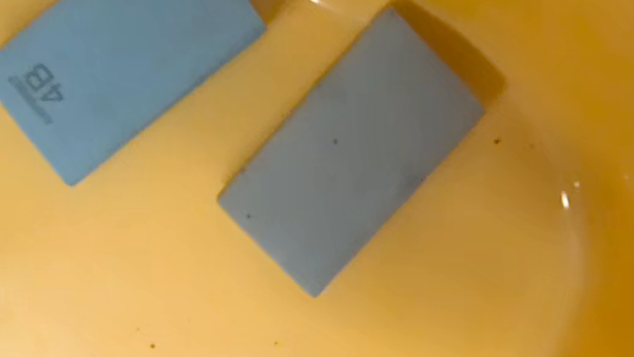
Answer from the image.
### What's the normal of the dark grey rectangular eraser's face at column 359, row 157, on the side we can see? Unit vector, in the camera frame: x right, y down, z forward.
(0.00, 0.14, -0.99)

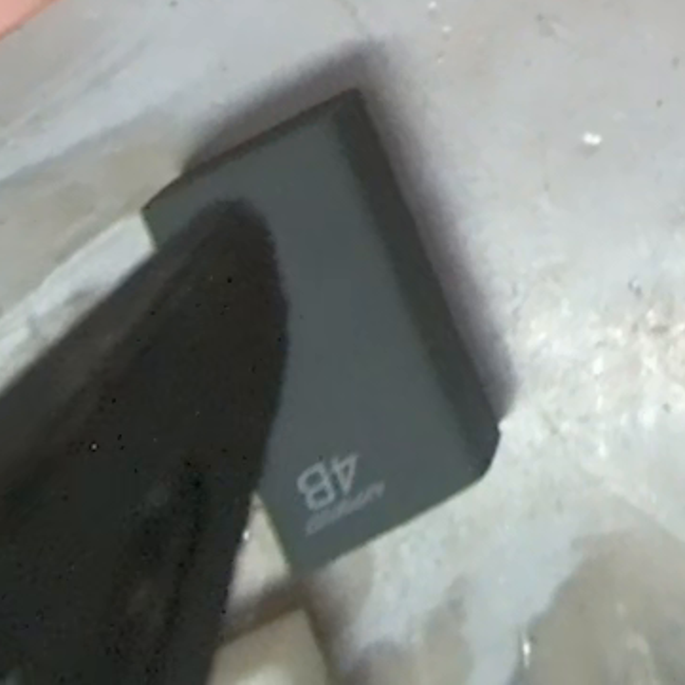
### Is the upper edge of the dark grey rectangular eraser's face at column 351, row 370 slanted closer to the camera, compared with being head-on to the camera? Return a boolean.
true

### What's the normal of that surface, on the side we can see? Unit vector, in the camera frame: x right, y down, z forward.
(-0.30, 0.43, -0.85)

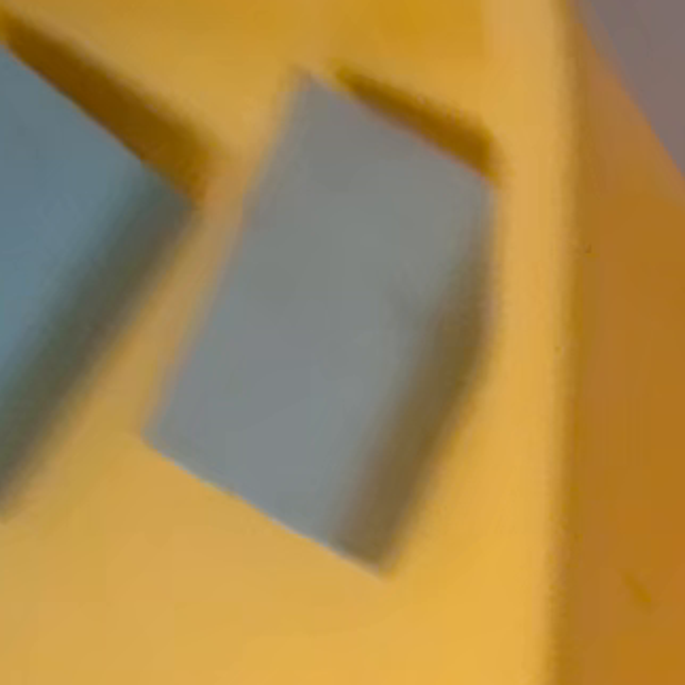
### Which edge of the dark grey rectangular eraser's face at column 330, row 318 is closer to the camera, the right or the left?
right

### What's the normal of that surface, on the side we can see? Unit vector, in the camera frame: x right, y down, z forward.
(-0.56, -0.31, -0.77)

